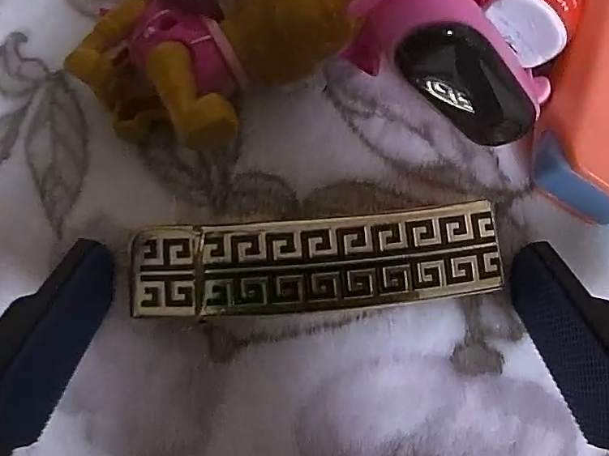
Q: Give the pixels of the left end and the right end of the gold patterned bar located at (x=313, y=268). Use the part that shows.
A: (x=126, y=277) and (x=499, y=243)
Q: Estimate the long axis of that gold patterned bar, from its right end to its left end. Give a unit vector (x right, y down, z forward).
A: [-1.00, 0.09, 0.00]
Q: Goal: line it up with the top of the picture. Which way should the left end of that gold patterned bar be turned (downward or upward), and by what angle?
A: turn it up by 5 deg
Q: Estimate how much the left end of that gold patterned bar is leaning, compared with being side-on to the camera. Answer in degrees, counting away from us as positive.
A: -1
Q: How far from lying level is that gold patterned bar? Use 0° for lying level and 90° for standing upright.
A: 1 deg
